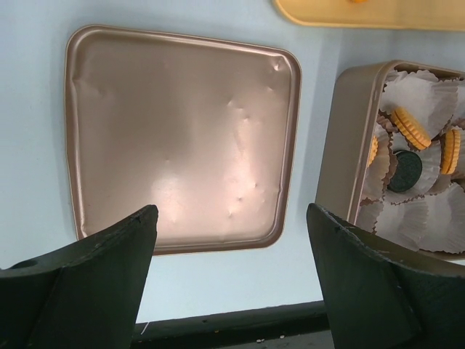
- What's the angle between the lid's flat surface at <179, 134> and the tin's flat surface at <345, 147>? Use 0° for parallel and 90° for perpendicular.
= 88 degrees
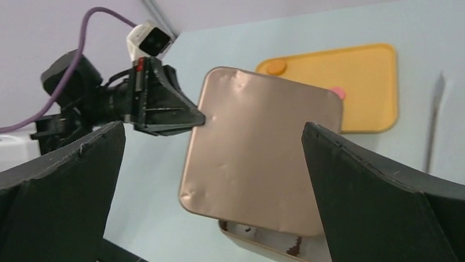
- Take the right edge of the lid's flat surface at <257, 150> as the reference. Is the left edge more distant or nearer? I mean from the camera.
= Nearer
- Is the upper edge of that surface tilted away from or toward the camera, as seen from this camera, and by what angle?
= 0 degrees
